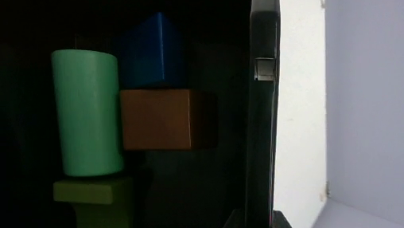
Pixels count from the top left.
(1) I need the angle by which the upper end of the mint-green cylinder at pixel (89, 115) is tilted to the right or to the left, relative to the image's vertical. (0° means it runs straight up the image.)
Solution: 5° left.
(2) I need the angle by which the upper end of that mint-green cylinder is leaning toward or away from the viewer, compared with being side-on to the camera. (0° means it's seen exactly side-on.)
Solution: 0°.
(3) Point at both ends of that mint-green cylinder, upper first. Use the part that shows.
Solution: (84, 50) and (94, 176)
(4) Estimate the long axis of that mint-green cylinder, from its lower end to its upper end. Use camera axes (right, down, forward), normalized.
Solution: (-0.01, -1.00, 0.00)
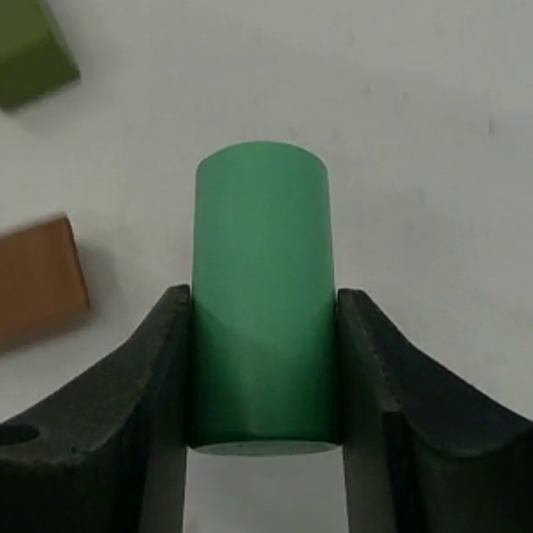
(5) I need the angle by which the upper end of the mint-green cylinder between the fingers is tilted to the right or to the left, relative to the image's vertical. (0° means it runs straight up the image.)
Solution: 2° left.
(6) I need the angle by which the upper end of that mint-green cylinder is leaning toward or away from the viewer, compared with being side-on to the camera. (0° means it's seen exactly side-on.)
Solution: 17° away.
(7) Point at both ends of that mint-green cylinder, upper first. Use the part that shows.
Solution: (257, 141) and (267, 455)
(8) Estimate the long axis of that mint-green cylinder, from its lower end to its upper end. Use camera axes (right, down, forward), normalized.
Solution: (-0.03, -0.95, 0.32)
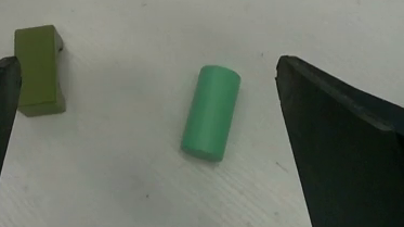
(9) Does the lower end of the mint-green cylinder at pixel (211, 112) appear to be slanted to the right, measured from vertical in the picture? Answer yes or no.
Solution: No.
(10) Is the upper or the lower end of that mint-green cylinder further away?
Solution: Upper.
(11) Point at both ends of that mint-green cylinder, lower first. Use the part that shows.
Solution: (200, 158) and (222, 67)
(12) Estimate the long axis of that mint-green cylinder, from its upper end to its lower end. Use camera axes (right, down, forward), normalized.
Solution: (-0.25, 0.95, -0.16)
